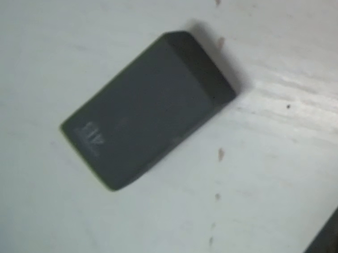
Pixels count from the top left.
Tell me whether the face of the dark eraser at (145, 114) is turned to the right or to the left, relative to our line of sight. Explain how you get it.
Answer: Normal (right, down, forward): [-0.66, 0.31, -0.69]
Result: left
